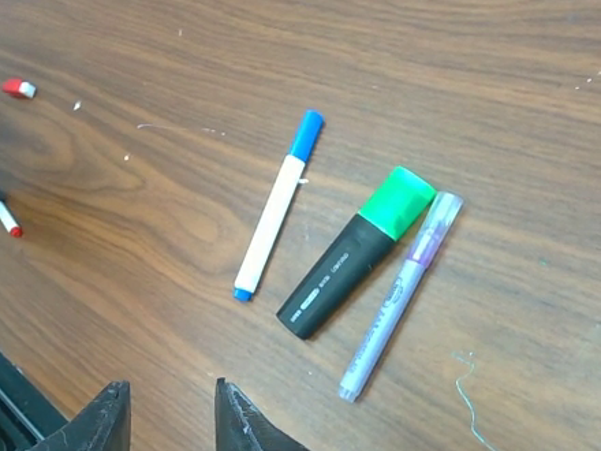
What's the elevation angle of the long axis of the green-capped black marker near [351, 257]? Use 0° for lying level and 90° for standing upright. 3°
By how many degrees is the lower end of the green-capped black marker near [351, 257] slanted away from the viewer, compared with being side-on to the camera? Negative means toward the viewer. 1
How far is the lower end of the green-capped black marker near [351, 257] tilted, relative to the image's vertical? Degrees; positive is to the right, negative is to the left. -40
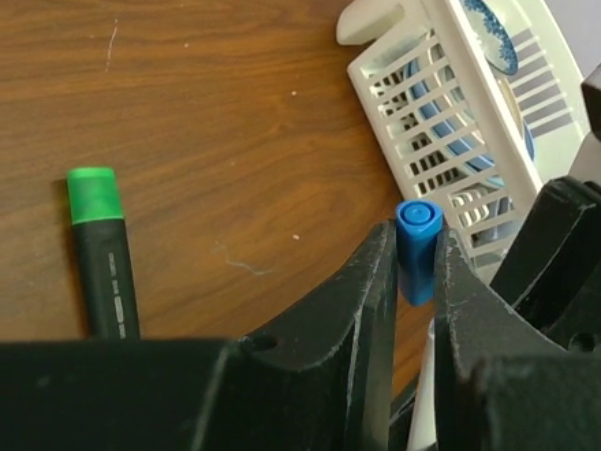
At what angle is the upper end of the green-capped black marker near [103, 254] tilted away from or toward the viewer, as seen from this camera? 7° away from the viewer
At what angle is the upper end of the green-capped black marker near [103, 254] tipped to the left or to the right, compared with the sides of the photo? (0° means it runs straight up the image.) 10° to the left
